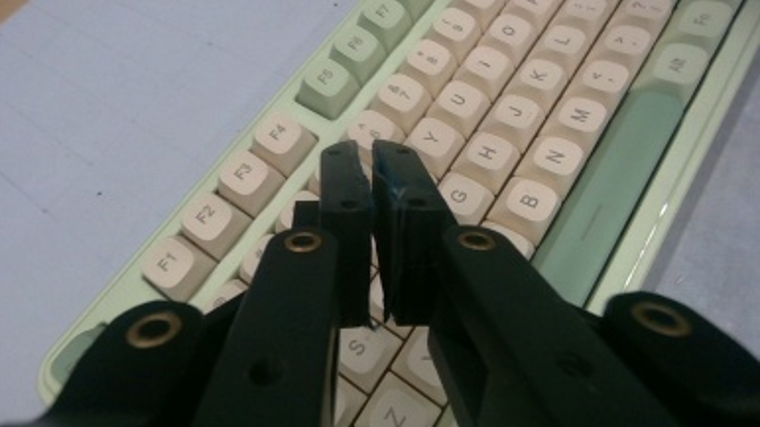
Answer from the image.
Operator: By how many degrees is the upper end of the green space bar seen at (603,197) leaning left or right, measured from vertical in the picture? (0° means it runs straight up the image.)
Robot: 28° right
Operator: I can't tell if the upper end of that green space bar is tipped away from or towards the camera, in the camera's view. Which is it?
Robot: away from the camera
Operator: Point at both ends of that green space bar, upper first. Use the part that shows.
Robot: (659,91) and (553,292)
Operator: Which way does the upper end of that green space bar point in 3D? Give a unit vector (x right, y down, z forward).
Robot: x=0.55, y=-0.77, z=0.31
